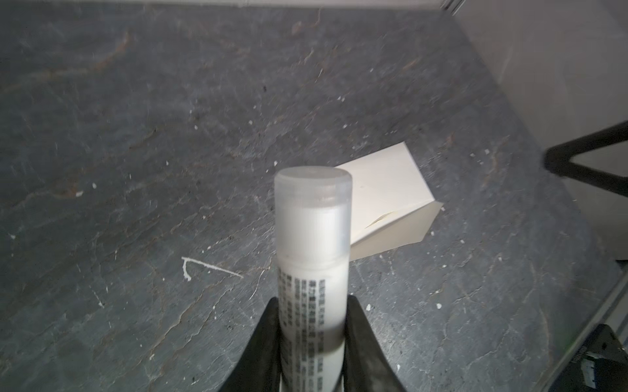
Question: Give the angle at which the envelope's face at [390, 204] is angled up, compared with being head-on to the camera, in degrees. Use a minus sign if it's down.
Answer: 19

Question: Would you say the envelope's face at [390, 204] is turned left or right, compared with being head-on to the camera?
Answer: Right.

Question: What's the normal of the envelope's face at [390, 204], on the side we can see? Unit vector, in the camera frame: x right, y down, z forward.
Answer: (0.29, -0.30, -0.91)

